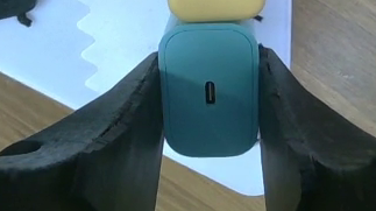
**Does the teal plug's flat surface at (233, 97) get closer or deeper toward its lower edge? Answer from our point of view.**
deeper

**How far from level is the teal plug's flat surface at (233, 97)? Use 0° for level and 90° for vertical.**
7 degrees

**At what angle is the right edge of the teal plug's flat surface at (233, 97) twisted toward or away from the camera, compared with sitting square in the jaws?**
1 degree toward

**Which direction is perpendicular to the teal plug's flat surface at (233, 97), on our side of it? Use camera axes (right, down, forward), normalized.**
(-0.10, 0.54, -0.84)

